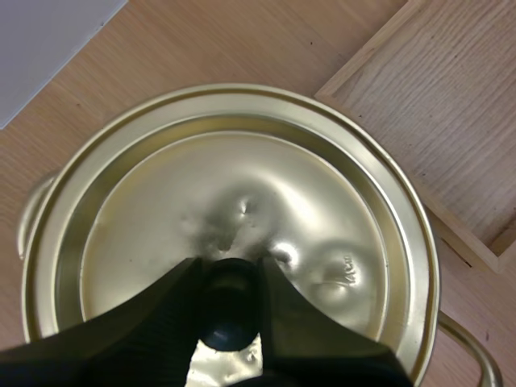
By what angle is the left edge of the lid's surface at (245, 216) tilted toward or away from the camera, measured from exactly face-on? 4° away
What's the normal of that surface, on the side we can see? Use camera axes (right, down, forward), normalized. (-0.03, 0.03, -1.00)
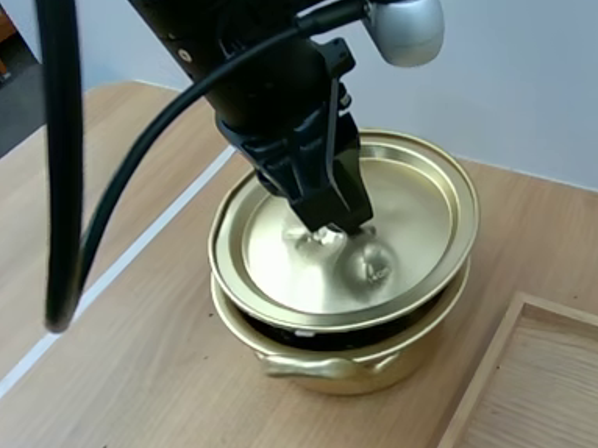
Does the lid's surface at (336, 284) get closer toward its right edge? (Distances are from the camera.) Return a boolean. true
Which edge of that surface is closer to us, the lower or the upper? lower
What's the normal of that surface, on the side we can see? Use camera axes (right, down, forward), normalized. (-0.20, -0.74, -0.65)
